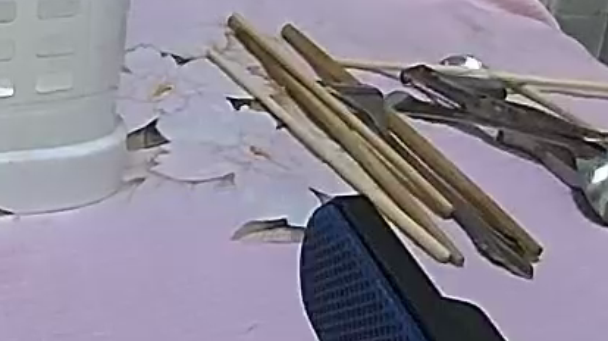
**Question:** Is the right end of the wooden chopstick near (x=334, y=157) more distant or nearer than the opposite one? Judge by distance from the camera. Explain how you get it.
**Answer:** Ends: right (x=455, y=268); left (x=210, y=47)
Axis, left to right (right, down, forward): x=0.52, y=0.49, z=-0.70
Result: nearer

